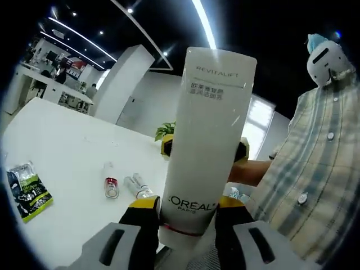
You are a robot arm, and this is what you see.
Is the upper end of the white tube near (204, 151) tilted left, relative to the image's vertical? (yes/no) No
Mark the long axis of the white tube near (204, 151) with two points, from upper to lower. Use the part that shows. (223, 50) and (174, 248)
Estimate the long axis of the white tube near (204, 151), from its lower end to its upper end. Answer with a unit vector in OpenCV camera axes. x=0.22, y=-0.98, z=-0.04
